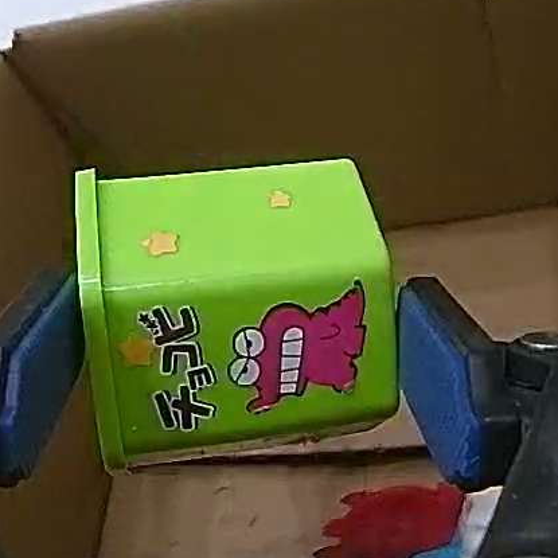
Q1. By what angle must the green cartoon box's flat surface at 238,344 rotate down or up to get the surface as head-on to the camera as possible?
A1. turn it up by 22°

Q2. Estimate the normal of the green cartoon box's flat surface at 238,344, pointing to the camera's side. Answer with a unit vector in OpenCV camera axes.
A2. x=0.17, y=0.31, z=-0.94

